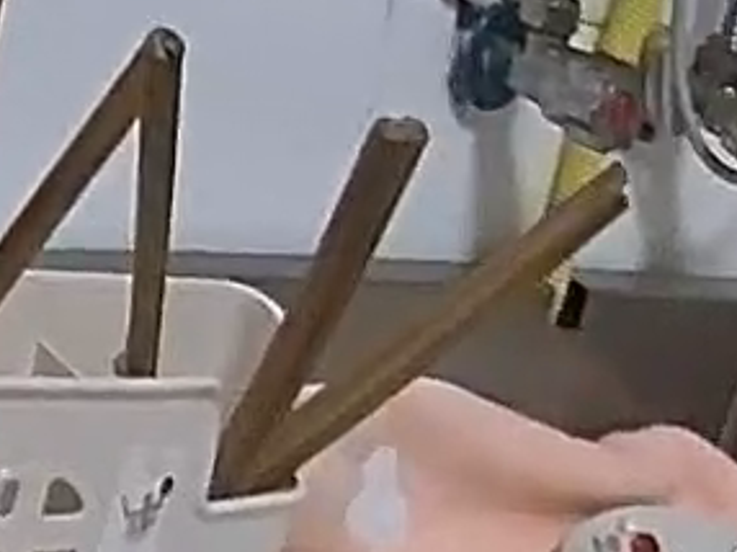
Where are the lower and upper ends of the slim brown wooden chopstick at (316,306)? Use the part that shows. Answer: (213,494) and (410,116)
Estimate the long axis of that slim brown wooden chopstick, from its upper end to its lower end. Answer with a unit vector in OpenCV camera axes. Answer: [-0.38, 0.66, 0.65]
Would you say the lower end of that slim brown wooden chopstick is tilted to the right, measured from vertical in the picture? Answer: No.
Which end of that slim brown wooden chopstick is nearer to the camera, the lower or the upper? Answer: The upper end.
